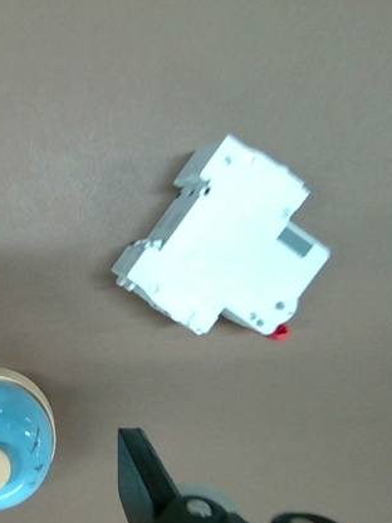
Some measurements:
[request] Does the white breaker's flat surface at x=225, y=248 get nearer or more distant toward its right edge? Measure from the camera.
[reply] more distant
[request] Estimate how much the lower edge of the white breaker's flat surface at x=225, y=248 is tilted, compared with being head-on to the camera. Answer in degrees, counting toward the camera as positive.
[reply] -2
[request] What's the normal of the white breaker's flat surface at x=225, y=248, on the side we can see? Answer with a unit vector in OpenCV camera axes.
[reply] [0.35, 0.06, -0.93]
